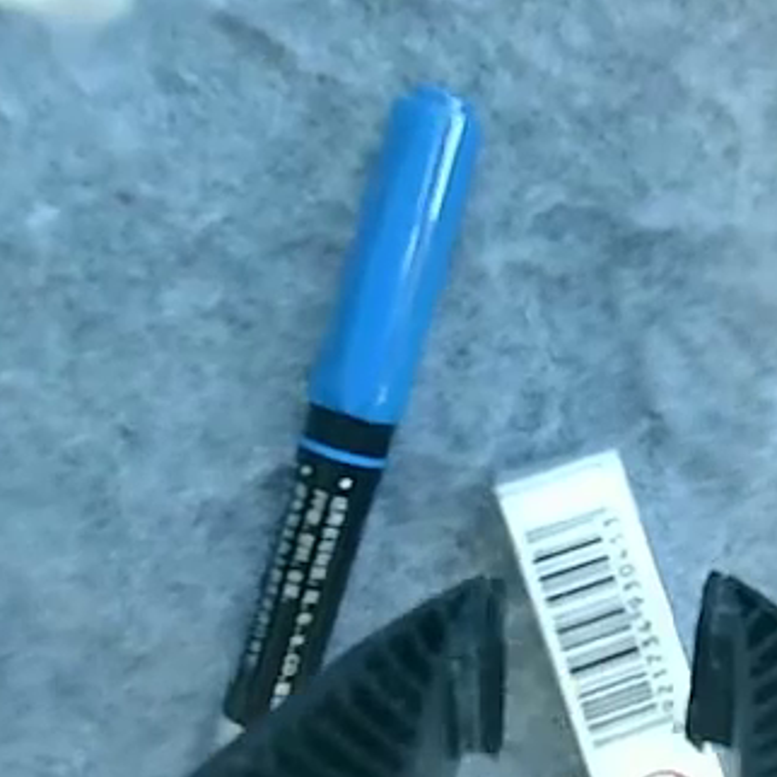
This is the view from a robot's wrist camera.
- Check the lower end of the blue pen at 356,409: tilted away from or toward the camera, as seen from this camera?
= Away.
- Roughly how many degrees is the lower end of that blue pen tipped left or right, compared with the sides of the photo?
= Left by 16 degrees.
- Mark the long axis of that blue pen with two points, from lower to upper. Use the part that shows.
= 262,739 and 444,91
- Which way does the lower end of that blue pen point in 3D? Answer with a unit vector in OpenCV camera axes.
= x=-0.27, y=0.96, z=0.12
